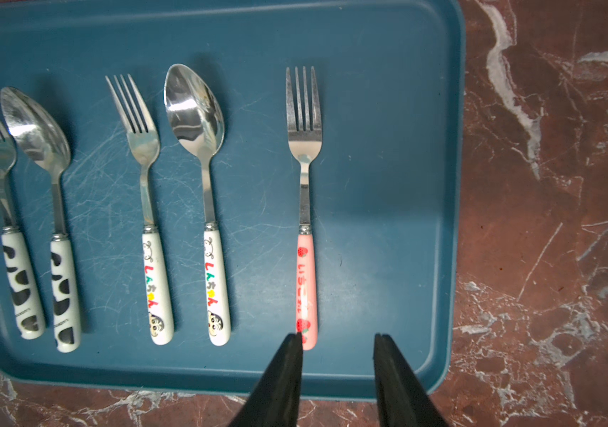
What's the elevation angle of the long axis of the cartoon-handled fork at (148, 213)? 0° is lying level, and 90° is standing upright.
5°.

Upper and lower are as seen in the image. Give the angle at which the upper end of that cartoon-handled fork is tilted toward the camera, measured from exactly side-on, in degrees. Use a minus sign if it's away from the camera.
0

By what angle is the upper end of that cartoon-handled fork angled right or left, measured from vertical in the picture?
6° left.

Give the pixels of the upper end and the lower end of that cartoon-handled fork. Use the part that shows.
(134, 75) and (162, 345)

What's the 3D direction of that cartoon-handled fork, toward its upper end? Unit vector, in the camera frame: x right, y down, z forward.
x=-0.08, y=-1.00, z=-0.05

